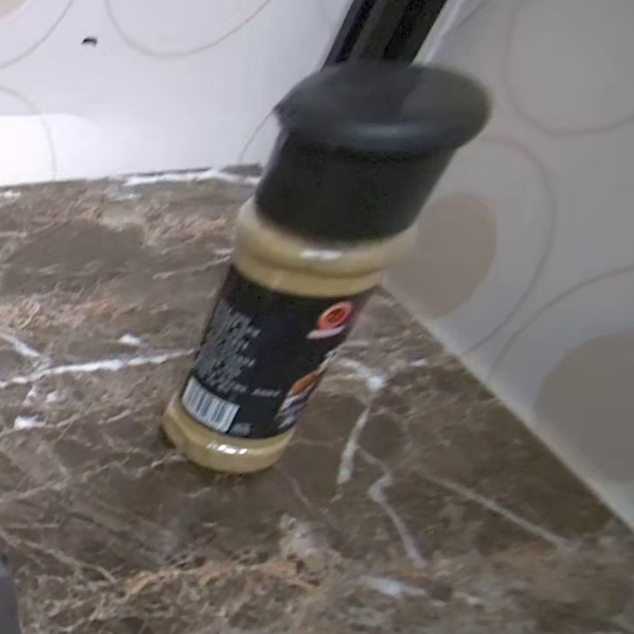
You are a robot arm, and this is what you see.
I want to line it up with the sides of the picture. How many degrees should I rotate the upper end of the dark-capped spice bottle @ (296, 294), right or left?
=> turn it 25° left
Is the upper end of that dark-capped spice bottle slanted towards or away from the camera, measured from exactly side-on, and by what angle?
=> 29° towards the camera
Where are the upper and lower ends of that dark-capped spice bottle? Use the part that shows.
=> (404, 63) and (214, 469)
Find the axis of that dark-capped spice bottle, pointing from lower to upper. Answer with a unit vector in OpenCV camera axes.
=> x=0.30, y=-0.82, z=-0.48
